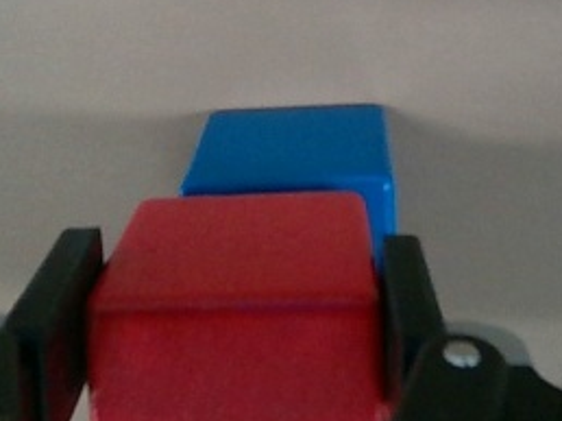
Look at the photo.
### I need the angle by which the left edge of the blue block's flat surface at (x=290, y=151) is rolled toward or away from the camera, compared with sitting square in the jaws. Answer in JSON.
{"direction": "away", "degrees": 2}

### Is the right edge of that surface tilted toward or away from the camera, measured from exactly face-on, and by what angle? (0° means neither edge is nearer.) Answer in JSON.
{"direction": "toward", "degrees": 7}

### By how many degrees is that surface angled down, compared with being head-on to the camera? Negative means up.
-64

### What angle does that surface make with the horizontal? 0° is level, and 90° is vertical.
87 degrees

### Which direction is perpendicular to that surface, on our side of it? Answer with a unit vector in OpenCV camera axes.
x=-0.06, y=-0.87, z=-0.50

